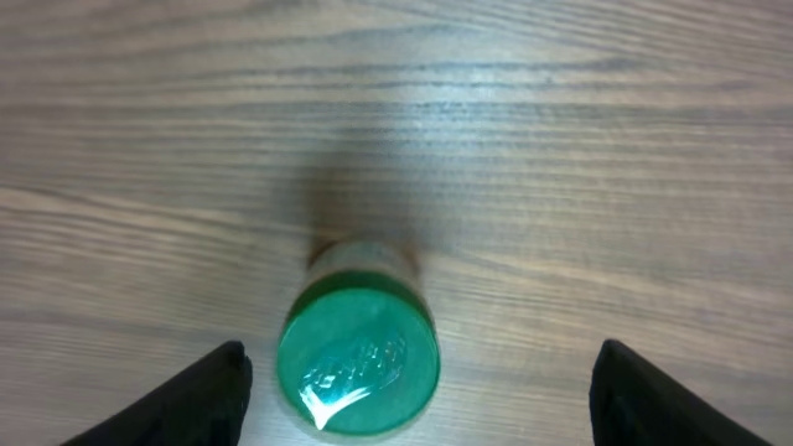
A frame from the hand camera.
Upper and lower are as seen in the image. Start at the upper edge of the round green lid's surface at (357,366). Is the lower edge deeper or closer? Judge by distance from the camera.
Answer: deeper
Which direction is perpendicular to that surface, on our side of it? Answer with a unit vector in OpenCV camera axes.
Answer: x=0.06, y=0.20, z=-0.98
